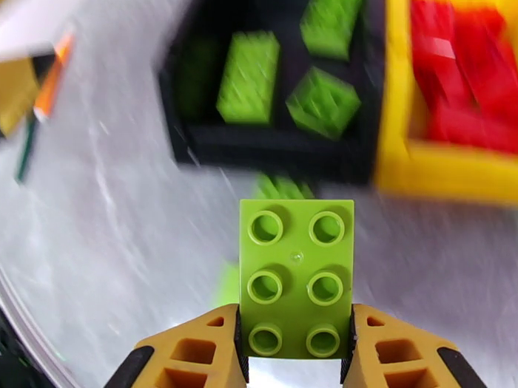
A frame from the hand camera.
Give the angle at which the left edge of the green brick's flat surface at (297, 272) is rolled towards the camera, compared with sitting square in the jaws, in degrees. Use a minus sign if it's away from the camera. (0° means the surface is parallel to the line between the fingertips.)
-2
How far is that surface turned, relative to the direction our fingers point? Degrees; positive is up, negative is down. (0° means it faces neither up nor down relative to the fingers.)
36
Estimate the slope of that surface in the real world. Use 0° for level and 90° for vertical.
10°
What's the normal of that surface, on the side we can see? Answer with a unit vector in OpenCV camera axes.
[-0.15, -0.06, -0.99]
